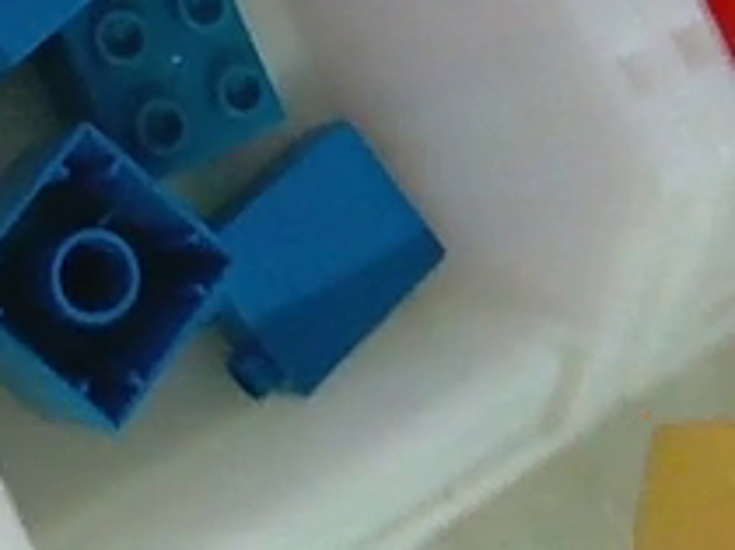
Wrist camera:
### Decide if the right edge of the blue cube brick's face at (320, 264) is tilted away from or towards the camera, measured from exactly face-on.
away

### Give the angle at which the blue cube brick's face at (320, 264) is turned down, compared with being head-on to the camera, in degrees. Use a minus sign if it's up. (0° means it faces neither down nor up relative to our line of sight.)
-2

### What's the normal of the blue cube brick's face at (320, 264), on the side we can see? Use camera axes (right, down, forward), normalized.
x=0.49, y=-0.03, z=-0.87

